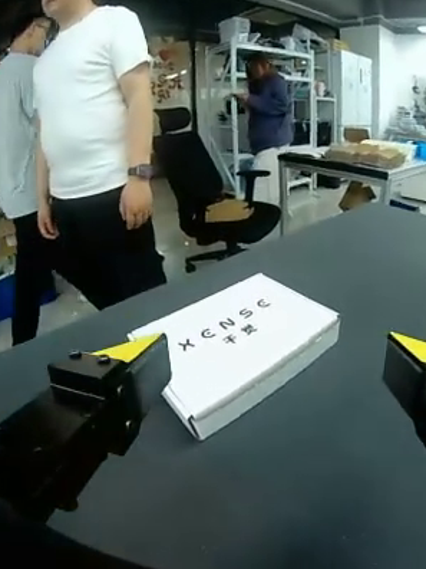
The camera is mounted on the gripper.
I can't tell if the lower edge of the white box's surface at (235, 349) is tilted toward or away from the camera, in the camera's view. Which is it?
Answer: Toward the camera
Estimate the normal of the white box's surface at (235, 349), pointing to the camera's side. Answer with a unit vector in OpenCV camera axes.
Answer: (-0.11, -0.84, -0.53)
